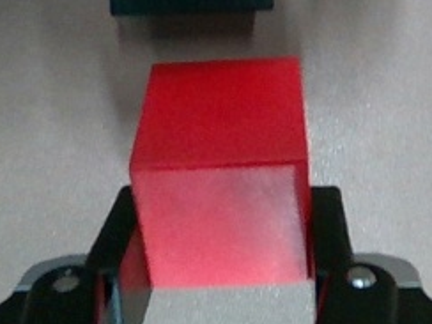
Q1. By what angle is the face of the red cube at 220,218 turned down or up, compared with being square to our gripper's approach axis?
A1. down by 16 deg

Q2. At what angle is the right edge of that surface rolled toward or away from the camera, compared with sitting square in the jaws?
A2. away from the camera by 1 deg

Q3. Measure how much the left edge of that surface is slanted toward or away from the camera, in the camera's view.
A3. away from the camera by 2 deg

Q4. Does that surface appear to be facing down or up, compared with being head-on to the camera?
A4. down

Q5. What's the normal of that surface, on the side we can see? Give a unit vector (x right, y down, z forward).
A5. x=-0.04, y=0.61, z=-0.79

